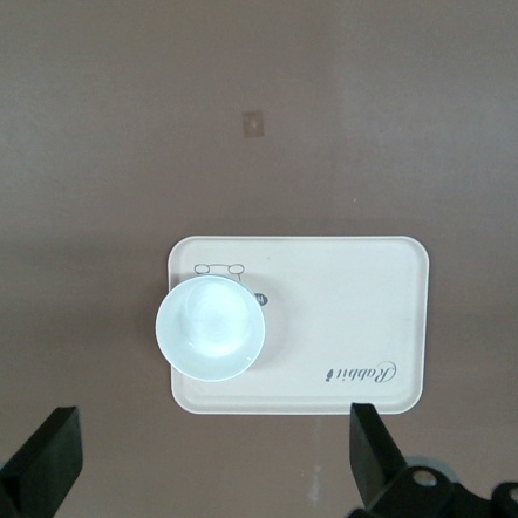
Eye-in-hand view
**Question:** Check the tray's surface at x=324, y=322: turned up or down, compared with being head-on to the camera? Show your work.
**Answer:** Normal (right, down, forward): (0.01, 0.16, -0.99)
Result: down

